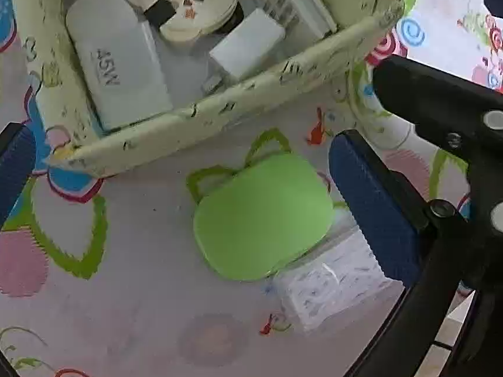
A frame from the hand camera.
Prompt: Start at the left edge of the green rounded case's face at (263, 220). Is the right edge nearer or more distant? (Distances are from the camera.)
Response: More distant.

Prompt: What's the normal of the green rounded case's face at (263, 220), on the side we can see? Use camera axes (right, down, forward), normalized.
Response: (0.19, 0.00, -0.98)

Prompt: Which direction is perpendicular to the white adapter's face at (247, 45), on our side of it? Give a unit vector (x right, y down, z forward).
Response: (0.12, 0.01, -0.99)

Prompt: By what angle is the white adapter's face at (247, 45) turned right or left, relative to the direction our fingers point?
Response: Left by 6 degrees.

